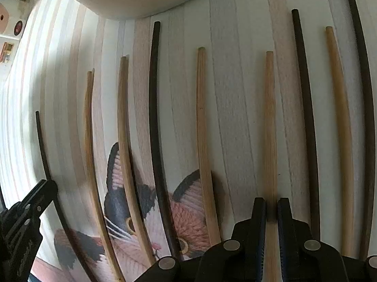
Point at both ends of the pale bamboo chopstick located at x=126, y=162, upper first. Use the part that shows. x=125, y=56 and x=151, y=265
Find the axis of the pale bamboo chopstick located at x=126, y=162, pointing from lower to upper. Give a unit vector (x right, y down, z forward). (-0.07, -0.99, -0.07)
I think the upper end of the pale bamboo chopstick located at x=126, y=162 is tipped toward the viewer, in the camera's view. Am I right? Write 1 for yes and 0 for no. 1
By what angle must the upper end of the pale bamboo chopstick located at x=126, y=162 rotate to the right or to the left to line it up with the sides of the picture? Turn it to the right by 7 deg
